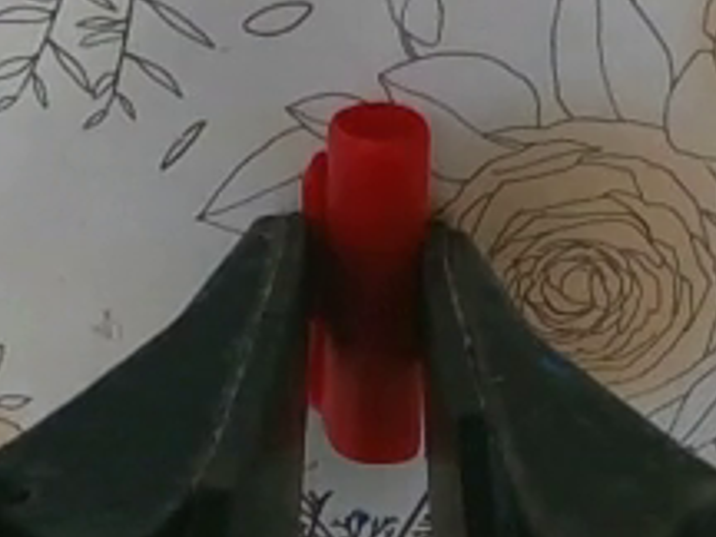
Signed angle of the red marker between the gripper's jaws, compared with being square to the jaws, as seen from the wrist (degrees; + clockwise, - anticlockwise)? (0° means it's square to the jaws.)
1
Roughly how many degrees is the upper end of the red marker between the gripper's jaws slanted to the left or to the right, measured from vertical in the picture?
right by 1 deg
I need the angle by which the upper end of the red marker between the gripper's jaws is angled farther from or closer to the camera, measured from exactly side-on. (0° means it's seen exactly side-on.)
closer by 25 deg
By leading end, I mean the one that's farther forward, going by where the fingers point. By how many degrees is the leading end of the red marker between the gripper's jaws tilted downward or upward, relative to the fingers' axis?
up by 57 deg
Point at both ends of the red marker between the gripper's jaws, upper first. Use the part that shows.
(372, 103) and (364, 462)
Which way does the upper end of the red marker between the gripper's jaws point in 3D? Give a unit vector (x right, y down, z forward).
(0.02, -0.91, -0.41)
